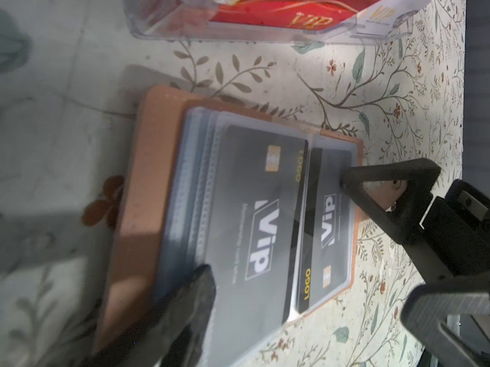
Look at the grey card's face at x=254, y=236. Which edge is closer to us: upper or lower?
upper
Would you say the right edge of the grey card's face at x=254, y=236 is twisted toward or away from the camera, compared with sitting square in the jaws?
away
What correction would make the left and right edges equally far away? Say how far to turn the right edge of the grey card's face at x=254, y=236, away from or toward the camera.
turn it toward the camera by 42°
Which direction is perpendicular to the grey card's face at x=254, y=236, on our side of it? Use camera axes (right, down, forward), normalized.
(0.62, 0.15, -0.77)
